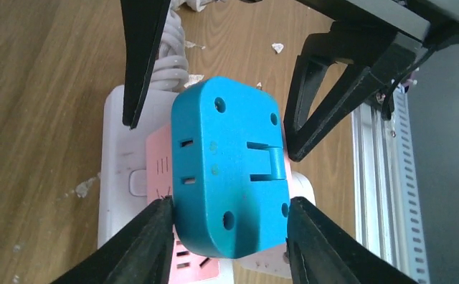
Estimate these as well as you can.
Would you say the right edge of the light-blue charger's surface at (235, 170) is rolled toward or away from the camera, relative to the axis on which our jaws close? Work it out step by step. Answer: Normal (right, down, forward): x=0.74, y=-0.15, z=-0.65
Line between the fingertips: x=1.00, y=-0.01, z=-0.01
Result: away from the camera
